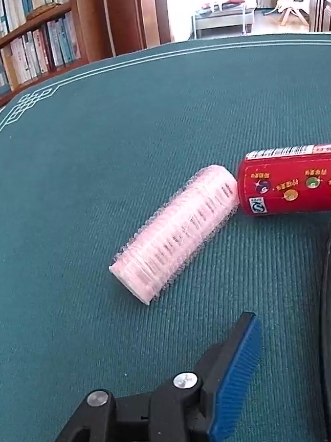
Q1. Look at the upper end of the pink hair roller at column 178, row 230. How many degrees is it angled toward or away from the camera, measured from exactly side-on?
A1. Away from the camera by 17°.

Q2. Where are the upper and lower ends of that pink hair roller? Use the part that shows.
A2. column 231, row 174 and column 129, row 290

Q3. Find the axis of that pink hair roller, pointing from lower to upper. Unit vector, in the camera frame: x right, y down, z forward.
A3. [0.67, -0.69, 0.28]

